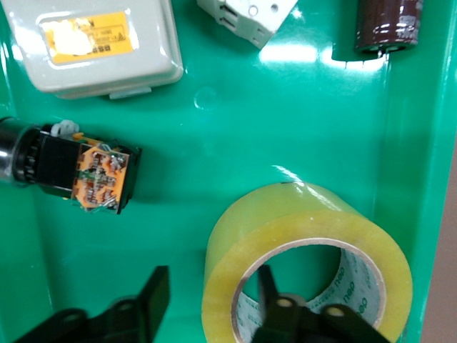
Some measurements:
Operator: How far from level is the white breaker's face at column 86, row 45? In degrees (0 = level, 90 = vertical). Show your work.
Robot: Normal (right, down, forward): (0.11, 0.31, -0.94)
Up: (0.07, 0.24, -0.97)
Result: 5 deg
